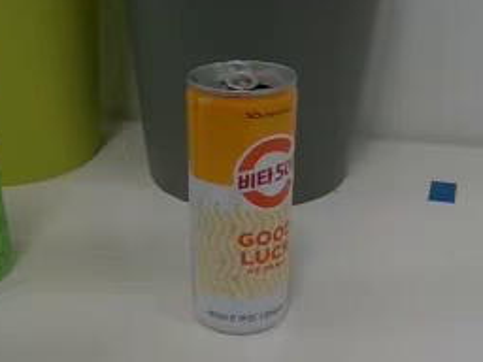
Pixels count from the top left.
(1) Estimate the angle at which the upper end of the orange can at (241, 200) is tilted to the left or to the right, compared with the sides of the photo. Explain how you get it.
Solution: Ends: upper (244, 60); lower (238, 332)
Result: right by 1°
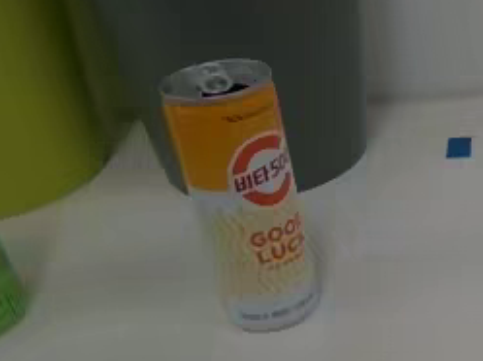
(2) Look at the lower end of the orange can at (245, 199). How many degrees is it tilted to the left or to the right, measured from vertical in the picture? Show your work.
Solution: Ends: lower (285, 327); upper (202, 63)
Result: right by 17°
